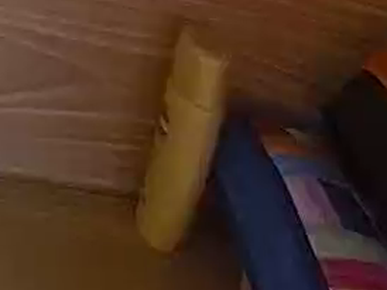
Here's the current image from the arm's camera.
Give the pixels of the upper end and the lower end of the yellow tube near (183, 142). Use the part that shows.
(207, 31) and (153, 252)
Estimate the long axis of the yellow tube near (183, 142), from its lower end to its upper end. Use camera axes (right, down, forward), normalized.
x=0.26, y=-0.88, z=-0.40
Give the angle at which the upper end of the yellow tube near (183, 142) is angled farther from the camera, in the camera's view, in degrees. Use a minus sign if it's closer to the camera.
-24
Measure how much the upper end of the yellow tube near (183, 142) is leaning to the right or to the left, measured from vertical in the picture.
right by 14°
